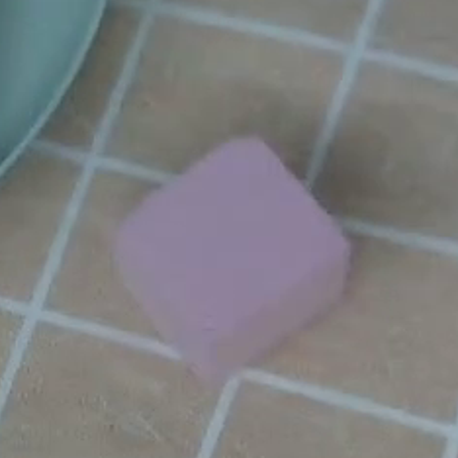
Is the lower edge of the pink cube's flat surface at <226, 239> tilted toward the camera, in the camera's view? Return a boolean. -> true
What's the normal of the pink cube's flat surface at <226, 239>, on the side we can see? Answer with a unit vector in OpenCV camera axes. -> x=0.01, y=-0.37, z=-0.93
